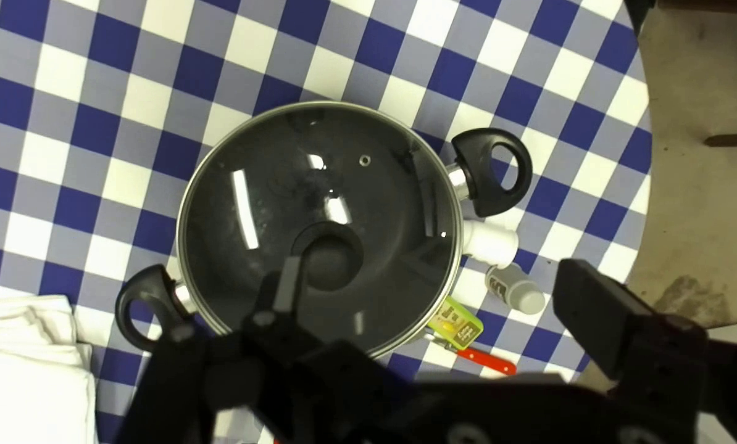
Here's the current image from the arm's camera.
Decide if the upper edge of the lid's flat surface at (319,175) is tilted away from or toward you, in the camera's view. toward
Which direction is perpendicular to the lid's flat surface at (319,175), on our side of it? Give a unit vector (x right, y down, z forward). x=0.10, y=0.29, z=-0.95
